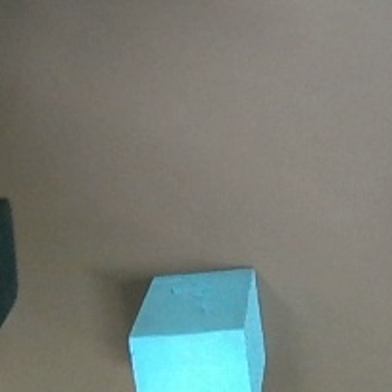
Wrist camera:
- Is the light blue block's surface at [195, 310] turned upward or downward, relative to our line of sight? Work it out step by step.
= Normal (right, down, forward): (-0.14, -0.90, -0.40)
Result: Up
